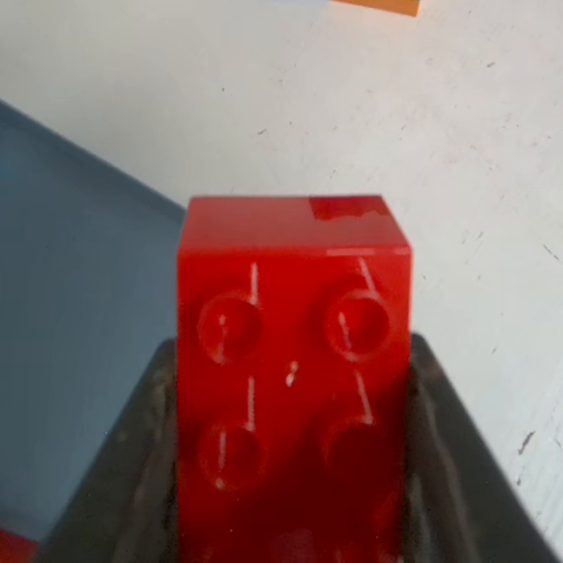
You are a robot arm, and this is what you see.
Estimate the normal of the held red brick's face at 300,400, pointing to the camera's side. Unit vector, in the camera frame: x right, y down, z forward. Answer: (0.04, 0.39, -0.92)
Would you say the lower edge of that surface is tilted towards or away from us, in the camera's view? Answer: away from us
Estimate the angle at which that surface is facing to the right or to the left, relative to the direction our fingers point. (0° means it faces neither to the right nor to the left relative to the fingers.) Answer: to the right by 4 degrees
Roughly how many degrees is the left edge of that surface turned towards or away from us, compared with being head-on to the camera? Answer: towards us by 5 degrees
